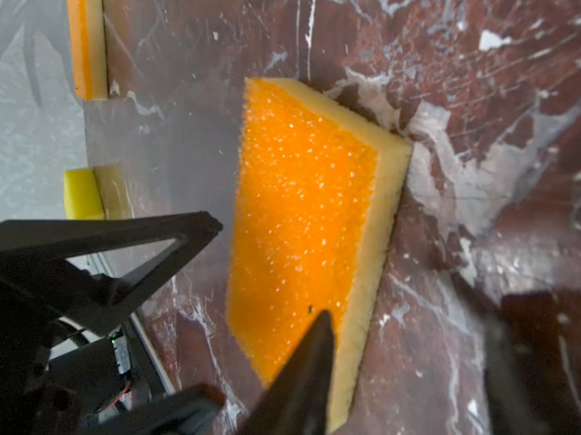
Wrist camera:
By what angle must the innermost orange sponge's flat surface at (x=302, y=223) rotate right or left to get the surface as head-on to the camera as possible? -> Turn it 56° right
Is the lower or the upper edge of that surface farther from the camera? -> Lower
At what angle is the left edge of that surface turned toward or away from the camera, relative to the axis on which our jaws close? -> 39° away
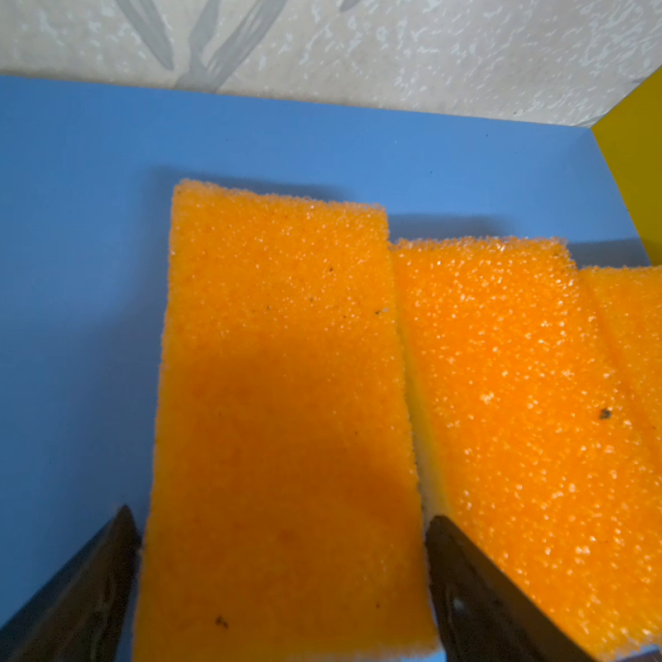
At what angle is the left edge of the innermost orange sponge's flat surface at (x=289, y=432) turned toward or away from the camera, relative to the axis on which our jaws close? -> 11° toward
